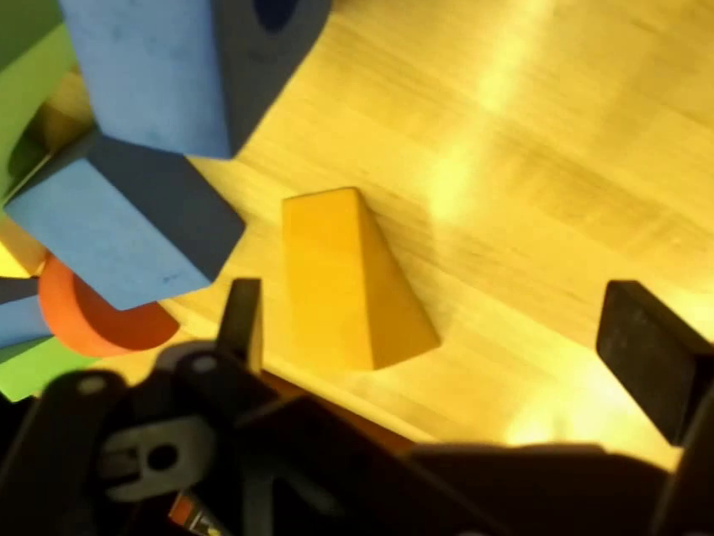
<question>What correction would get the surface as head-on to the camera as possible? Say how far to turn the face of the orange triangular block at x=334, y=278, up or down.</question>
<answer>turn it up by 4°</answer>
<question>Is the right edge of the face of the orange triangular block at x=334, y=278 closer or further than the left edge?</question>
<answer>closer</answer>
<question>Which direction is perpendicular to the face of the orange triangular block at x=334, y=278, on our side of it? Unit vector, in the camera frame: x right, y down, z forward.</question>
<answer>(-0.51, 0.04, -0.86)</answer>
